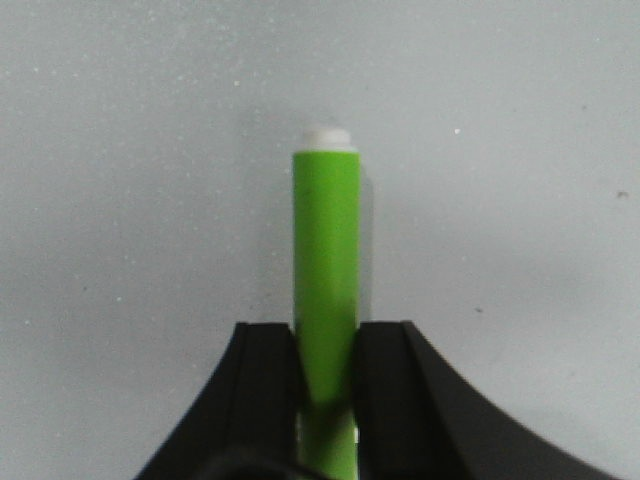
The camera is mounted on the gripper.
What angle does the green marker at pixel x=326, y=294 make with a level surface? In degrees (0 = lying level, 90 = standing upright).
4°
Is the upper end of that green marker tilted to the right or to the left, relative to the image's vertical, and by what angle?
0°
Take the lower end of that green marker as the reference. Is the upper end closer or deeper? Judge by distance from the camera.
closer
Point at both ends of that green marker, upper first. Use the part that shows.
x=326, y=128 and x=327, y=479
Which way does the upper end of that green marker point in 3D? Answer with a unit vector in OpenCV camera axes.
x=-0.01, y=-0.98, z=-0.18
